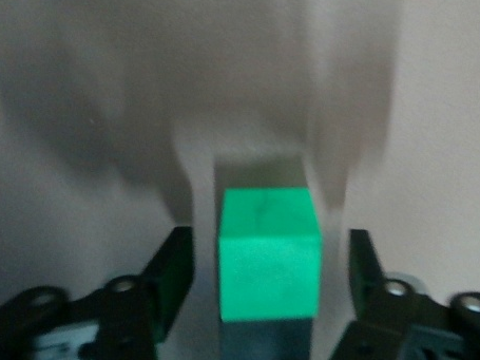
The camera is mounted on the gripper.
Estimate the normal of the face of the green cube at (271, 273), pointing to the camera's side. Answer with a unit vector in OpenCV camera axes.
[-0.04, 0.29, -0.96]

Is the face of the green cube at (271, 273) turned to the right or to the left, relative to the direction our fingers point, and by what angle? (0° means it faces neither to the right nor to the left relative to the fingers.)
right by 5 degrees

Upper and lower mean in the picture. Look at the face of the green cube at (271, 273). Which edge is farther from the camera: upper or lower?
lower

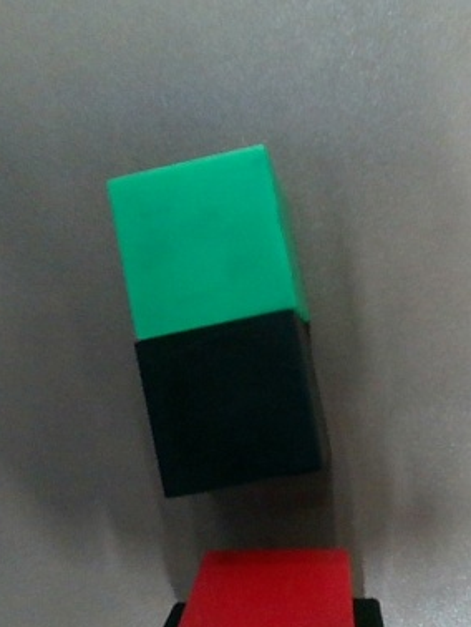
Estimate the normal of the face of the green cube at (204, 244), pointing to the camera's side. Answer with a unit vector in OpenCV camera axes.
[-0.20, -0.16, -0.97]

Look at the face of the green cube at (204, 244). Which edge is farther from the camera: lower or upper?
upper

